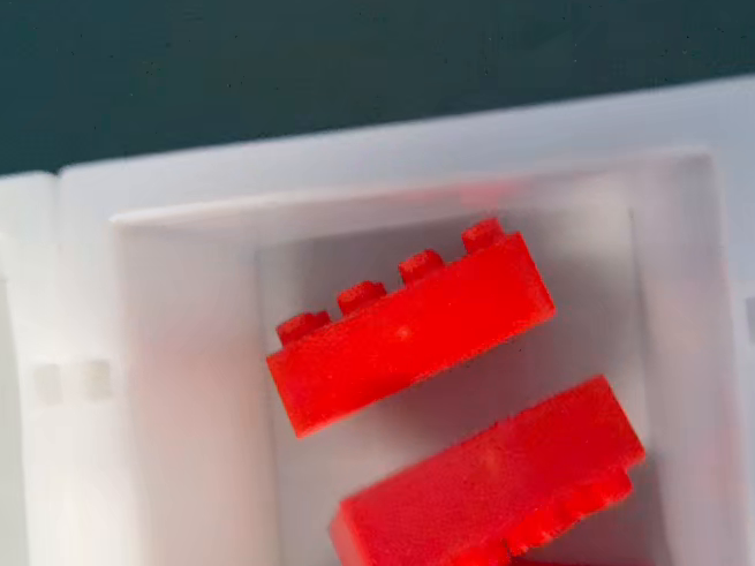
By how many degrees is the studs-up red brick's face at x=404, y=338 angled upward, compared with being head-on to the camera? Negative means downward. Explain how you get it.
Normal (right, down, forward): x=-0.07, y=0.02, z=-1.00
Result: -5
